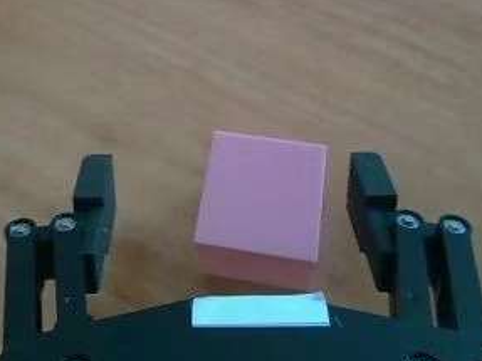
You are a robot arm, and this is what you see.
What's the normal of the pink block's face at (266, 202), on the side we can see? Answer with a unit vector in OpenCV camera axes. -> [-0.03, -0.34, -0.94]
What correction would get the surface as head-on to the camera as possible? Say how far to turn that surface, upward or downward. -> Turn it downward by 18 degrees
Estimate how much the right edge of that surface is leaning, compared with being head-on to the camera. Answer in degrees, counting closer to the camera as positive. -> 0
